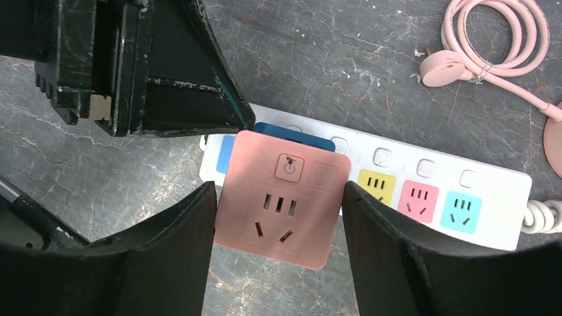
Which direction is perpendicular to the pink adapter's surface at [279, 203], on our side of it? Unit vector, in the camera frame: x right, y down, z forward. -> x=0.02, y=0.02, z=-1.00
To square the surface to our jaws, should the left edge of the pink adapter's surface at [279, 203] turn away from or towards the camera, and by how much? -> Turn it away from the camera by 2 deg.
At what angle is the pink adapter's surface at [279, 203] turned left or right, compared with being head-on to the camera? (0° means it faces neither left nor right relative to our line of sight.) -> Right by 1 deg.
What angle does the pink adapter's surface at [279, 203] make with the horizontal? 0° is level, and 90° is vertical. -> 0 deg.
